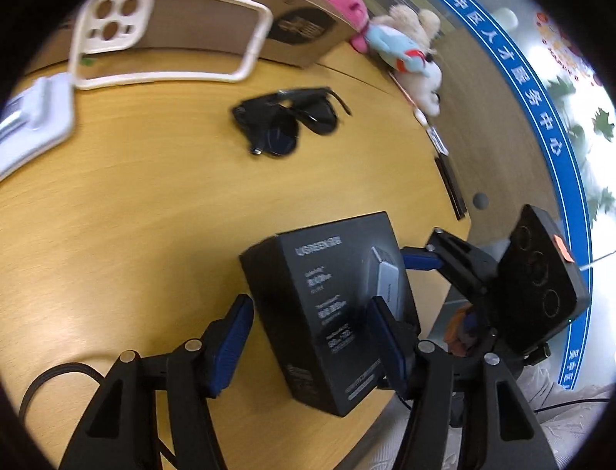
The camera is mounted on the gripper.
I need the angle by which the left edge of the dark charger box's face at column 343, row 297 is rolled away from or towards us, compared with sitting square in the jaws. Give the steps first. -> Normal (right, down, forward): x=0.57, y=-0.26, z=-0.78
Line between the fingertips: x=1.00, y=0.01, z=0.01
Result: towards by 34 degrees
